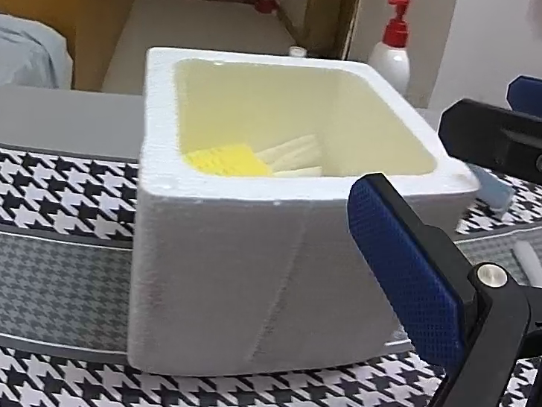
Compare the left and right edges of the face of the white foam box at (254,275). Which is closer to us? Left
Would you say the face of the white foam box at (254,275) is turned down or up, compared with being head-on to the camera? Down
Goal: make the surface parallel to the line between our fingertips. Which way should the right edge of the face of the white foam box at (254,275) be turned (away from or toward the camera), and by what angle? Turn it 1° away from the camera
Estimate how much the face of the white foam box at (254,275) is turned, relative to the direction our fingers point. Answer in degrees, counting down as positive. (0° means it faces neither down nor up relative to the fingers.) 5
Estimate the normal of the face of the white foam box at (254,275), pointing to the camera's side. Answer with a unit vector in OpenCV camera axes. [0.20, 0.65, -0.74]
